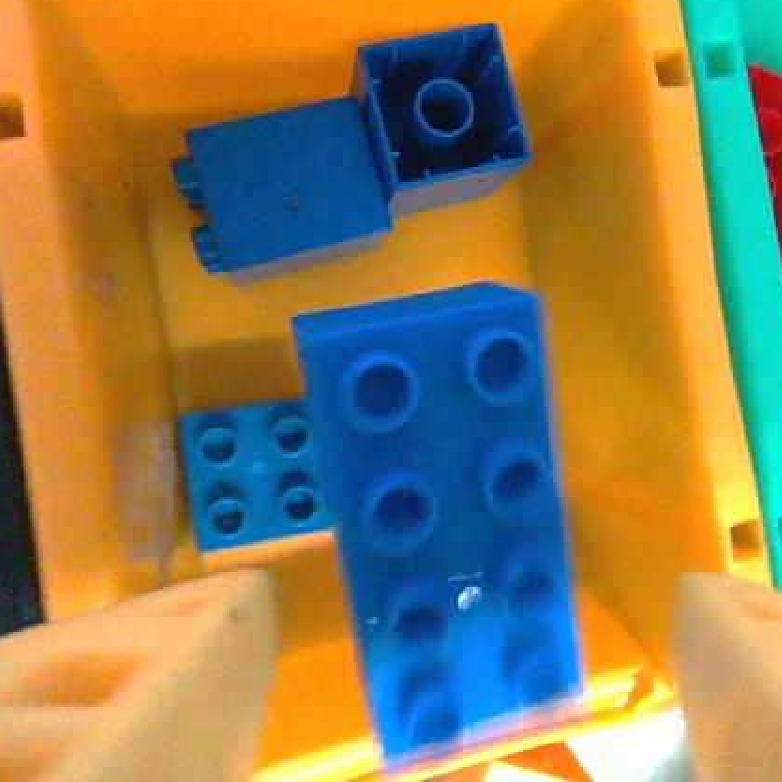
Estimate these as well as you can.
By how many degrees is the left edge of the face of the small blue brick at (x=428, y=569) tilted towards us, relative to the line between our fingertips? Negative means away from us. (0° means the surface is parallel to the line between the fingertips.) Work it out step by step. Normal (right, down, forward): [0.13, 0.19, -0.97]
Line between the fingertips: [0.99, 0.02, -0.11]
Result: 14
